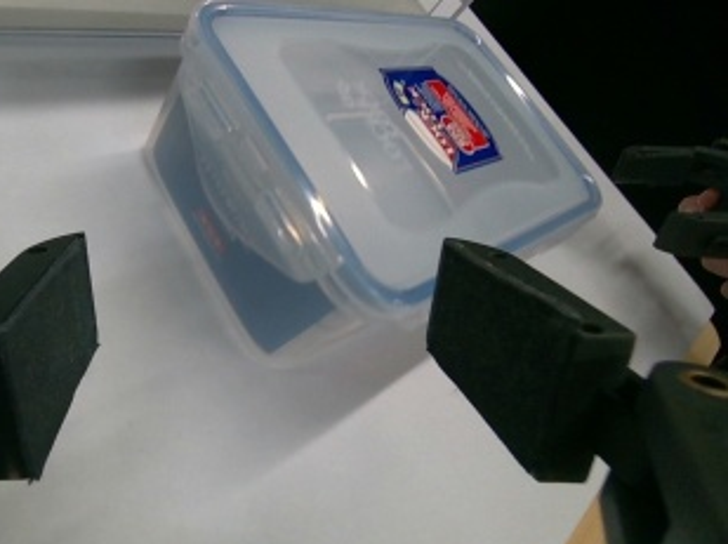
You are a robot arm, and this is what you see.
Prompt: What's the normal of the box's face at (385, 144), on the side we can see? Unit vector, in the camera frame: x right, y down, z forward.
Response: [0.62, -0.46, -0.63]

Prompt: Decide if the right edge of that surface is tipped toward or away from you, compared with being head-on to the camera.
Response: away

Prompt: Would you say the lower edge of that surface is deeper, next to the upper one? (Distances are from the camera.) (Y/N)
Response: N

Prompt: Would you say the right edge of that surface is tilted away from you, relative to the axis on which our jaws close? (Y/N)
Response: Y

